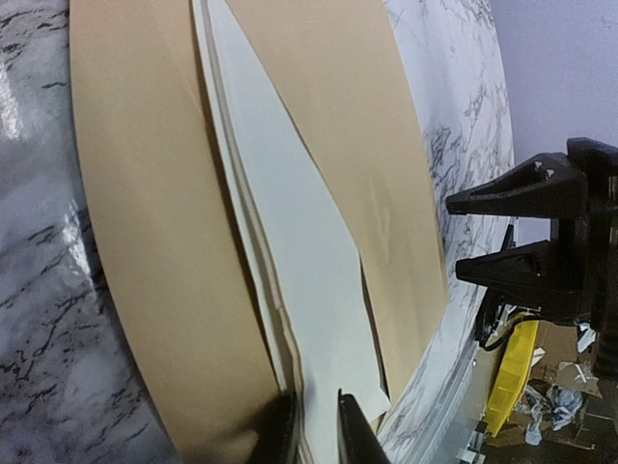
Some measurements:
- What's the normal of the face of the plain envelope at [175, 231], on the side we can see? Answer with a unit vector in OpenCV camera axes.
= x=0.71, y=0.09, z=-0.70
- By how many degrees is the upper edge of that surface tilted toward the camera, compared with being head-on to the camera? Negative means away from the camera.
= 5
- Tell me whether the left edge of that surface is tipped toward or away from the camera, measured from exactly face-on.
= toward
